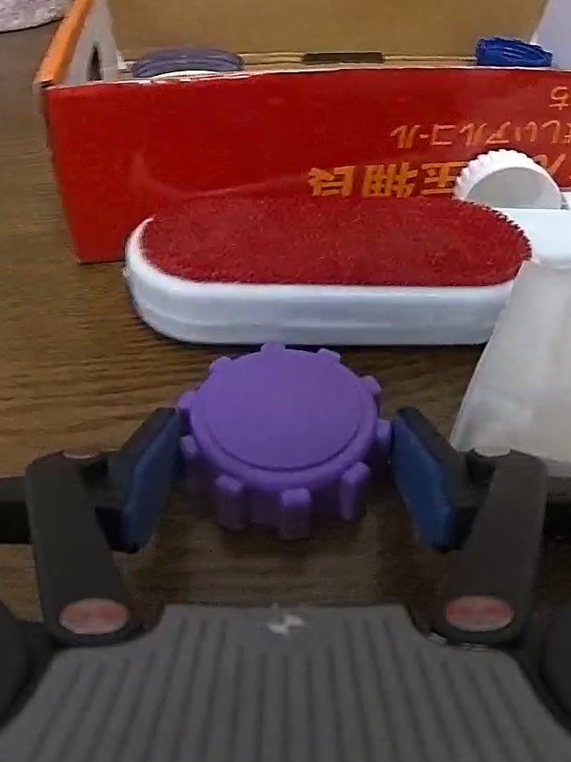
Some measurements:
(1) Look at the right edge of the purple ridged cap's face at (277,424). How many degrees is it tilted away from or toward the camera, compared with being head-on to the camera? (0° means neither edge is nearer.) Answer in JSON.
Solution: {"direction": "toward", "degrees": 2}
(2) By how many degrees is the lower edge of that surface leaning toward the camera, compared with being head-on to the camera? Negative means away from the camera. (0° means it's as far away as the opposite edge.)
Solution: 37
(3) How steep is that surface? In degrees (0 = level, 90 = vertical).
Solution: 4°
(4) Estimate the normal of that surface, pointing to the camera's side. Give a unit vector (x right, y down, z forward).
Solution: (-0.02, -0.65, -0.76)
